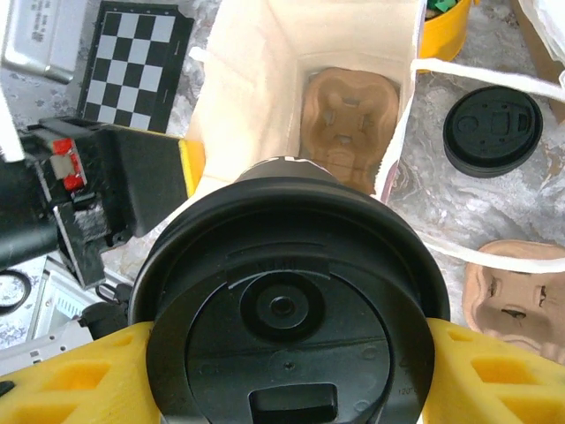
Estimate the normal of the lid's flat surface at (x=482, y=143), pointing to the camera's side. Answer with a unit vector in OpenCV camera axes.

[-0.45, -0.13, -0.88]

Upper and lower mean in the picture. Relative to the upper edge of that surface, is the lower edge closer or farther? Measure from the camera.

closer

